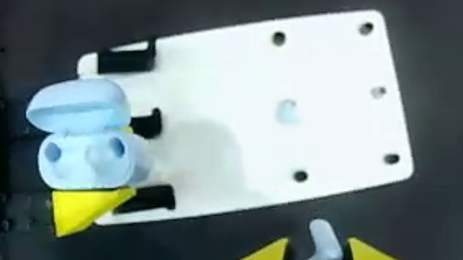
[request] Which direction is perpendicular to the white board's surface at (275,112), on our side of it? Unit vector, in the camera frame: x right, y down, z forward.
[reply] (-0.15, -0.09, -0.98)
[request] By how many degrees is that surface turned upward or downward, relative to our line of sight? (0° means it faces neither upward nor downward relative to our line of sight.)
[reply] 8 degrees upward
